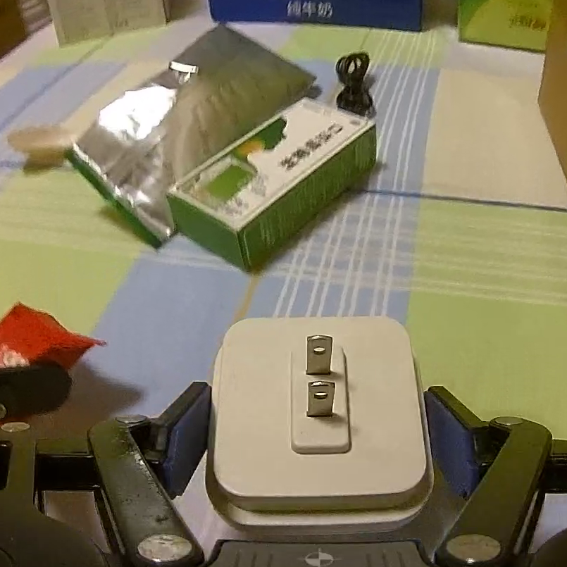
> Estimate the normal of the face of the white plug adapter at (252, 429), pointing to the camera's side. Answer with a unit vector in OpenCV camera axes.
[-0.07, -0.65, -0.76]
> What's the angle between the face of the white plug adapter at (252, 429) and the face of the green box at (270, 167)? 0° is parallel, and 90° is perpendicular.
2°
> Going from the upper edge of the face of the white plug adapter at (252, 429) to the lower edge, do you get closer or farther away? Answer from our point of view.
closer
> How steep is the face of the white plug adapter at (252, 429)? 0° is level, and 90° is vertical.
2°
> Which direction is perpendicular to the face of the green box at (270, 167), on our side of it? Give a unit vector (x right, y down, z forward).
[-0.10, -0.65, -0.75]
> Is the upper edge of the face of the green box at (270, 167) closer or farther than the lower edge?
farther
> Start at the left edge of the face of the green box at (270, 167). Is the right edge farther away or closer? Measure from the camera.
closer
